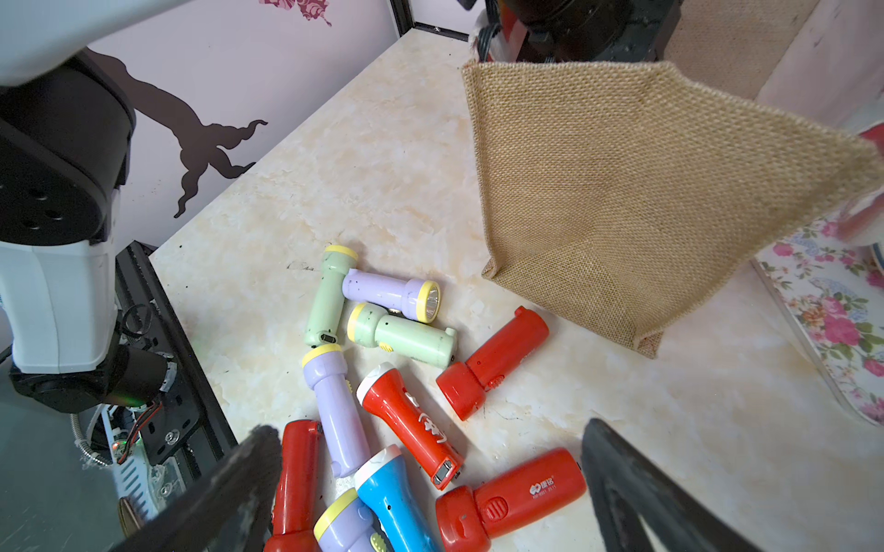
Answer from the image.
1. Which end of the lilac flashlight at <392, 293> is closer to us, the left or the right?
The right end.
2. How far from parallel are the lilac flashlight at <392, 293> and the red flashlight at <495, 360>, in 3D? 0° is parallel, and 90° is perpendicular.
59°.
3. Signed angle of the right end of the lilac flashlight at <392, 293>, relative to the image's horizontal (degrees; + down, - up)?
15
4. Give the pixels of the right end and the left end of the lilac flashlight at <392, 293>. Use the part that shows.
<439, 306> and <343, 281>
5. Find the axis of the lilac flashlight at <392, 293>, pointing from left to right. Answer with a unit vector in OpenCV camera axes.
(0.90, 0.18, -0.40)
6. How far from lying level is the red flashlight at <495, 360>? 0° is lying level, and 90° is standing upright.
6°.
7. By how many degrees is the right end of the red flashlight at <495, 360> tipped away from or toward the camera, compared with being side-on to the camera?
13° away from the camera.
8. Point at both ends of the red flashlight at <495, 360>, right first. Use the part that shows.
<542, 318> and <448, 401>
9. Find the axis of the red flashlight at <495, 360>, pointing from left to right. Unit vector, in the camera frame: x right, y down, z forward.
(0.79, -0.57, 0.23)
